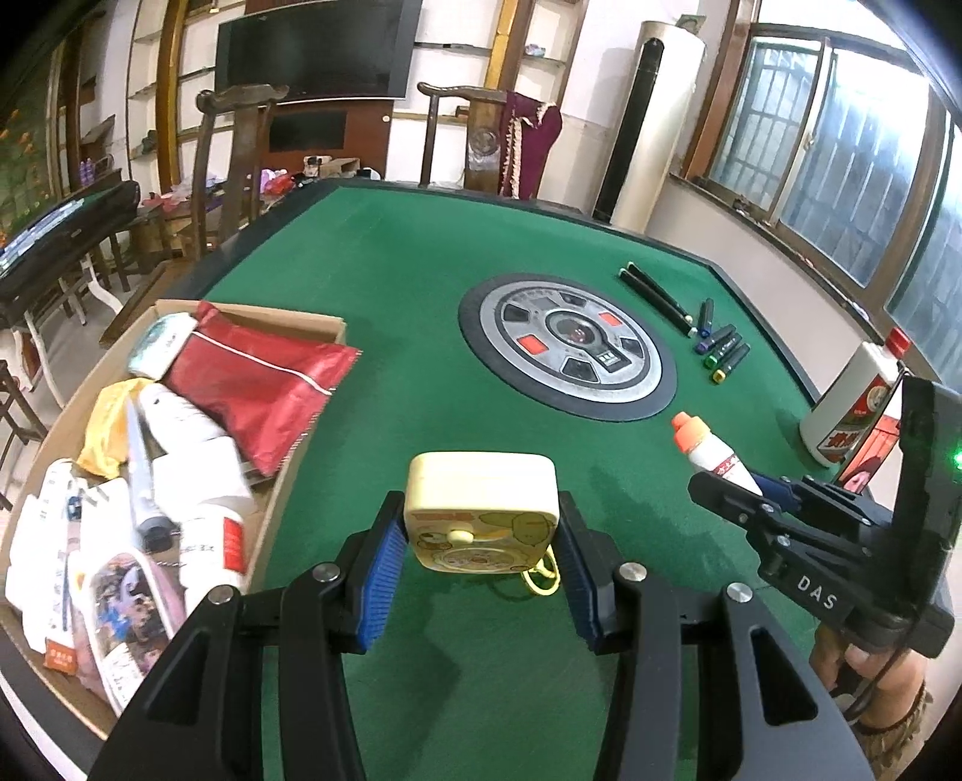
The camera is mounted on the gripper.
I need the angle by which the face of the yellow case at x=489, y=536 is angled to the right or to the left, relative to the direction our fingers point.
Left by 1 degree.

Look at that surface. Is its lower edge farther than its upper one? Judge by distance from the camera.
Yes.

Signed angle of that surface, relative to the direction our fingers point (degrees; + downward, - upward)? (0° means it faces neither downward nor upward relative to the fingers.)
28

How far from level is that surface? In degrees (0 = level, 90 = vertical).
86 degrees.

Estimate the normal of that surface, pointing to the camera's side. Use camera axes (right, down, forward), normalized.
x=-0.01, y=0.65, z=-0.76

